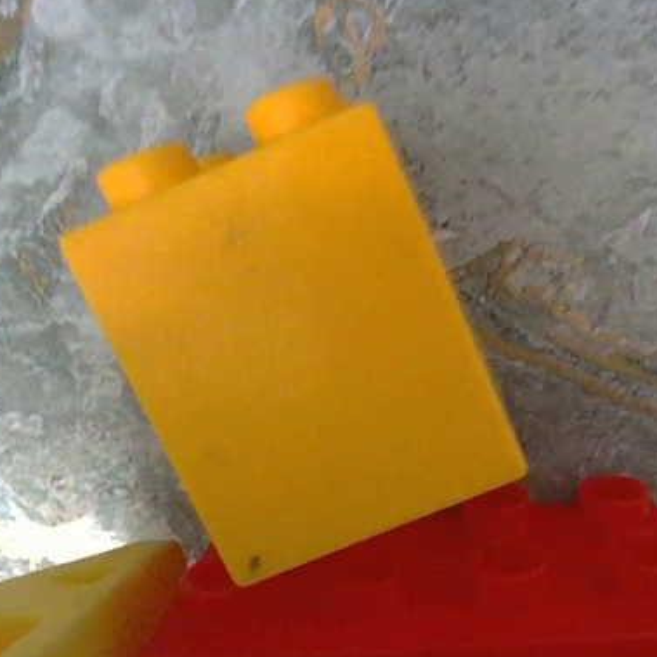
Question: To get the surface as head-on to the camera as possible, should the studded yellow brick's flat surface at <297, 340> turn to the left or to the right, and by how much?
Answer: Turn it right by 12°.

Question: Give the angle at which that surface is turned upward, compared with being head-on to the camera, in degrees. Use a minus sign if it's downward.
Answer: -12

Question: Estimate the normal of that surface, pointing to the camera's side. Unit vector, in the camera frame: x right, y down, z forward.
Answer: x=-0.16, y=0.19, z=-0.97

